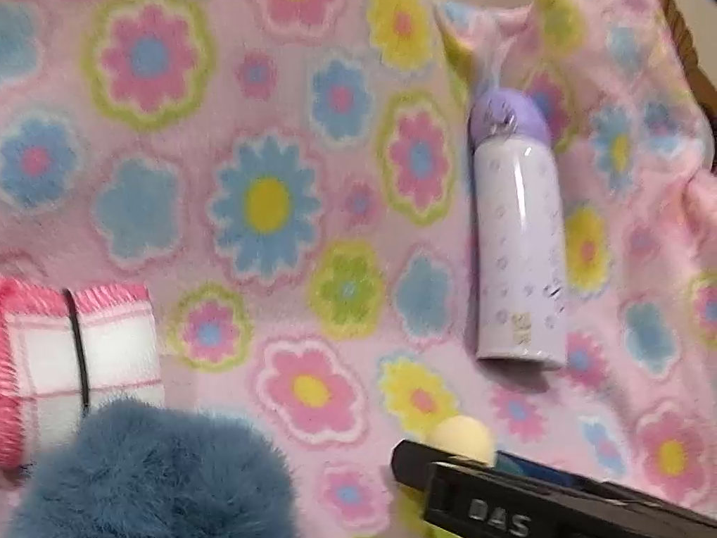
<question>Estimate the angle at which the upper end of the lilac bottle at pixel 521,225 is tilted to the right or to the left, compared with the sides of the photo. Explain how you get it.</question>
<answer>Ends: upper 503,88; lower 521,363
Result: 4 degrees to the left</answer>
